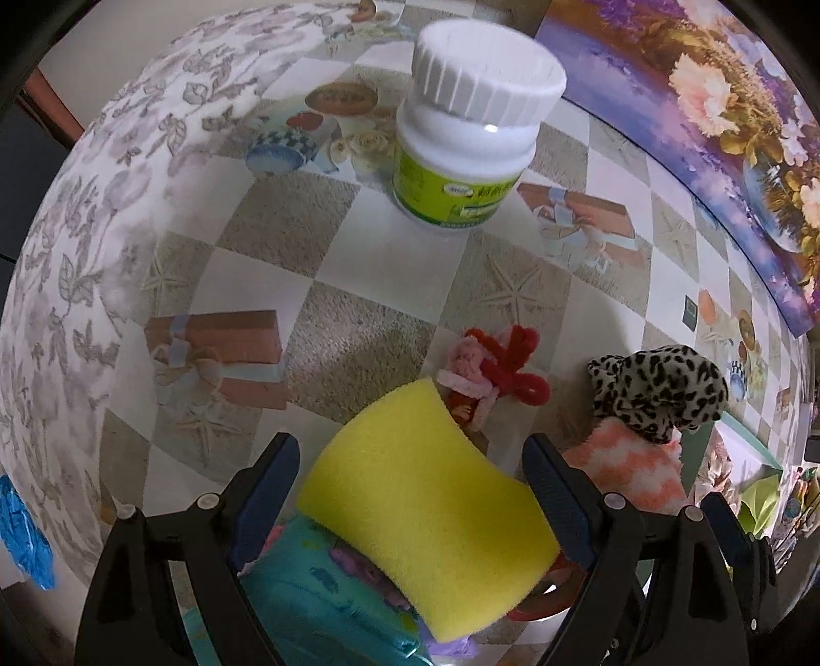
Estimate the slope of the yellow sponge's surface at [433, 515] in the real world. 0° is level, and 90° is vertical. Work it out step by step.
Normal (right, down, forward): [-0.07, -0.48, -0.88]
Up: [0.08, -0.15, -0.99]
Result: 22°
